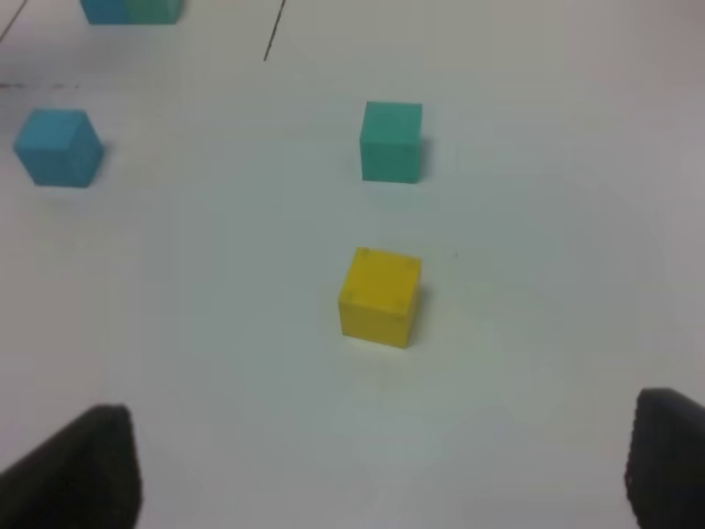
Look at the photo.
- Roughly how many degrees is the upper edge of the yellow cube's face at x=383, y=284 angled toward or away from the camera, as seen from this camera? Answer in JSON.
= {"direction": "away", "degrees": 34}
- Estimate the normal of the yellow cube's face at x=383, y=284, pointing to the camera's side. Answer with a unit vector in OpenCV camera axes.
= x=-0.05, y=-0.59, z=-0.81
